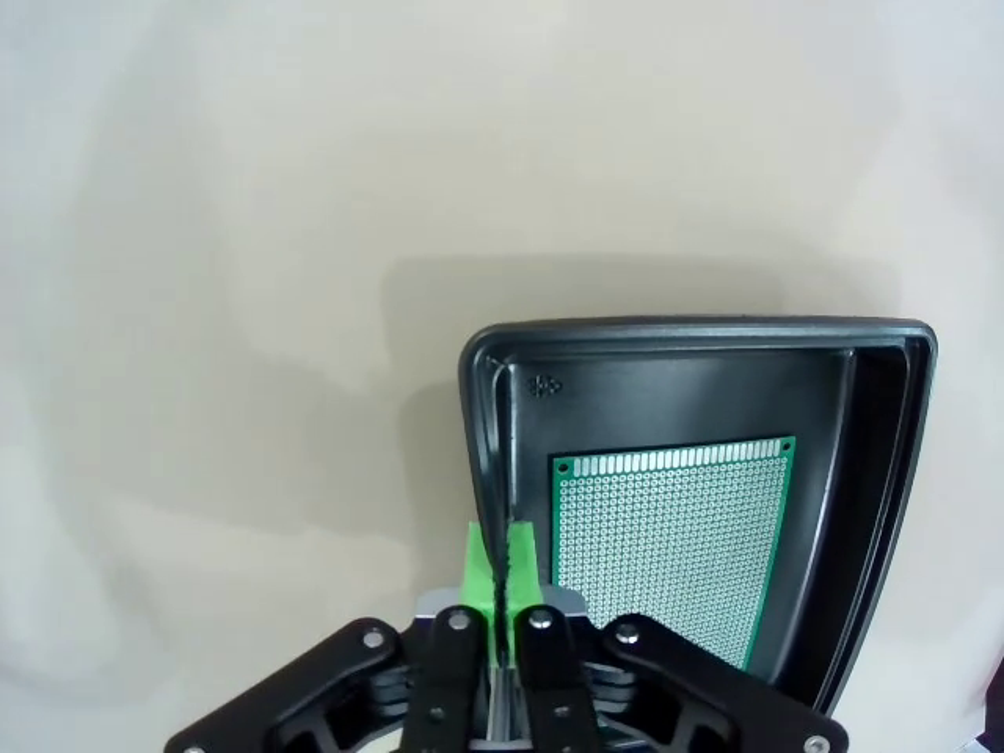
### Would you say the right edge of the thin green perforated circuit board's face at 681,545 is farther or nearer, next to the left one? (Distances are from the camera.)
farther

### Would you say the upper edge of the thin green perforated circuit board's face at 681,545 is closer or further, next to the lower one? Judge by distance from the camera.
closer

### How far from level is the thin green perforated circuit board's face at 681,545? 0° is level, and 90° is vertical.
0 deg

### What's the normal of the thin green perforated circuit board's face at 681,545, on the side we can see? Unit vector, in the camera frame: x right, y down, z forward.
x=0.09, y=0.27, z=-0.96

